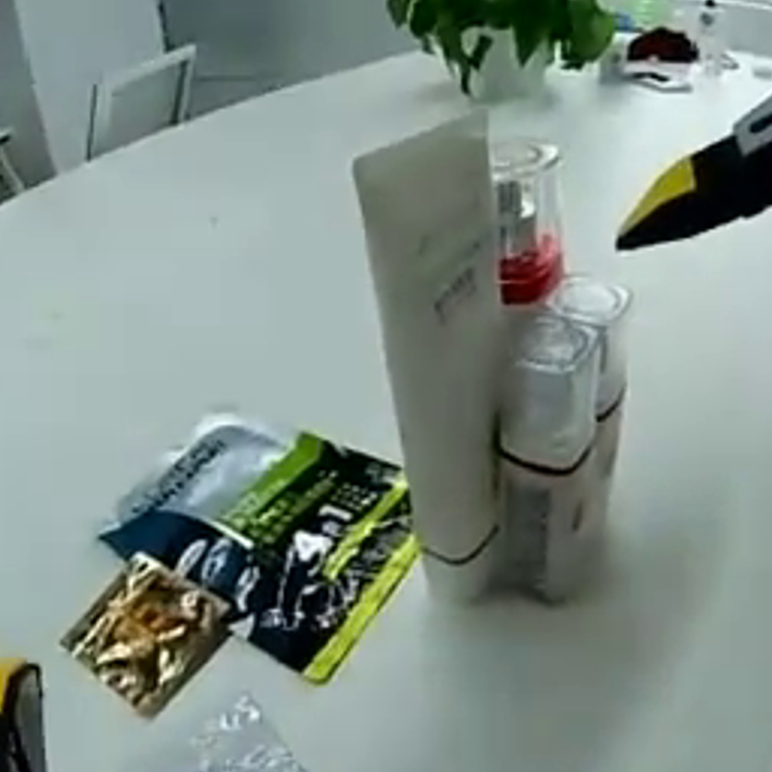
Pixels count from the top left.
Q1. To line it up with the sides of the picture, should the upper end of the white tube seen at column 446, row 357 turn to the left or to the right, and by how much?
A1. Turn it right by 5°.

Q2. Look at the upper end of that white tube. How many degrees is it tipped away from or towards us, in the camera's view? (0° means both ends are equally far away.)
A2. Towards by 36°.

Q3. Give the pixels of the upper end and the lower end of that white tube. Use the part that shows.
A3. column 425, row 117 and column 465, row 599

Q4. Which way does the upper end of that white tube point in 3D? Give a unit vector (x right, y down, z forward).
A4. [-0.12, -0.83, -0.54]

